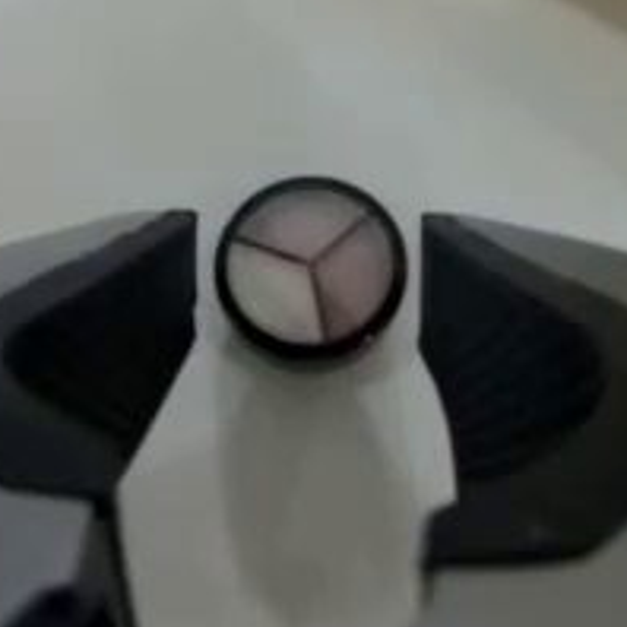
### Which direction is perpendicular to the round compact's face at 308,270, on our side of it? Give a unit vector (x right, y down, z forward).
[-0.02, -0.22, -0.98]

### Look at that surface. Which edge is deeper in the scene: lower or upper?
upper

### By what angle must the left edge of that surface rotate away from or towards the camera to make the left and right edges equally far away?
turn it towards the camera by 1°

